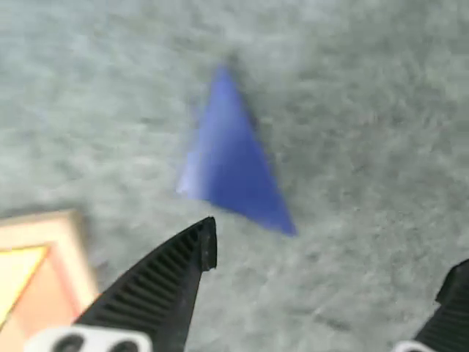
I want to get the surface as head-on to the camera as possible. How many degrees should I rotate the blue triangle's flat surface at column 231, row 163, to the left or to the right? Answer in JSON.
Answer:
{"turn": "right", "degrees": 2}
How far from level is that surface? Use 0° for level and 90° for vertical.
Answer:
1°
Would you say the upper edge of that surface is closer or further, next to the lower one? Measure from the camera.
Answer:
Closer
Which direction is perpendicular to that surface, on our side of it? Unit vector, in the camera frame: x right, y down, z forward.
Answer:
x=-0.02, y=0.33, z=-0.94
